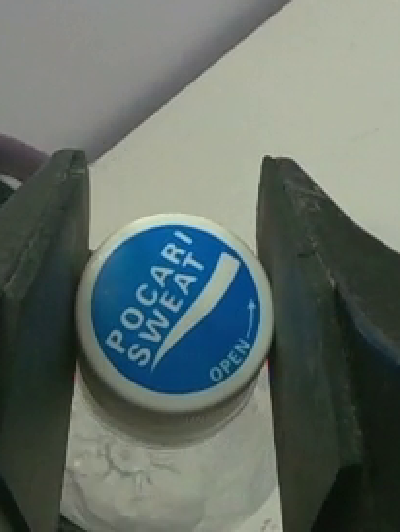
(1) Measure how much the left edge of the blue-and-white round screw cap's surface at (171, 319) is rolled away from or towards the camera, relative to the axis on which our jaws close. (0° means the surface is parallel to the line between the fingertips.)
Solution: 3° away from the camera
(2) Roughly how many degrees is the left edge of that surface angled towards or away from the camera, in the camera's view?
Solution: 4° away from the camera
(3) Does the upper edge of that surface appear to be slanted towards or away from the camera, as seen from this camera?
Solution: Away from the camera
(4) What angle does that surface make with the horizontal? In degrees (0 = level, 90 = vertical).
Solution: 23°
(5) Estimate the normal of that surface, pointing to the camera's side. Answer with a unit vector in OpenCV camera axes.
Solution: [-0.04, -0.26, -0.96]
